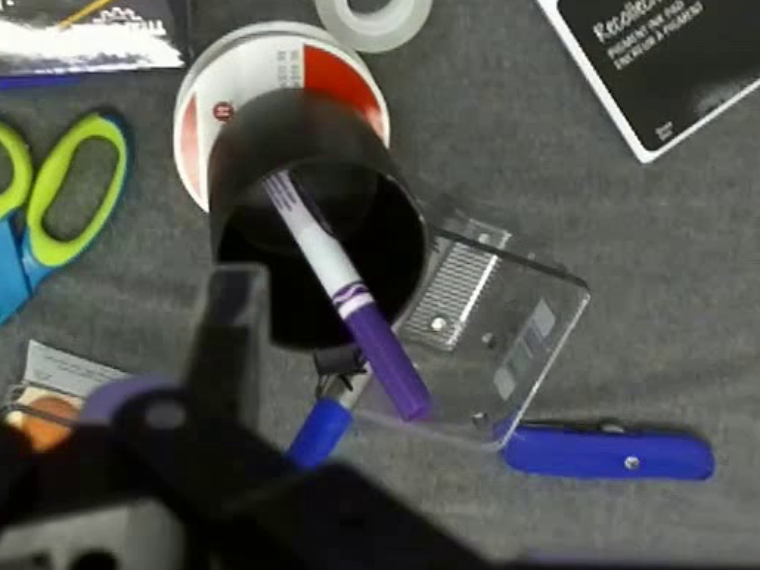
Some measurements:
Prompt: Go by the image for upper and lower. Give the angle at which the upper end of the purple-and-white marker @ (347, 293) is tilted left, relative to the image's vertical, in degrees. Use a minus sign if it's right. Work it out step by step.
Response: Ends: upper (273, 173); lower (423, 416)
Result: 32

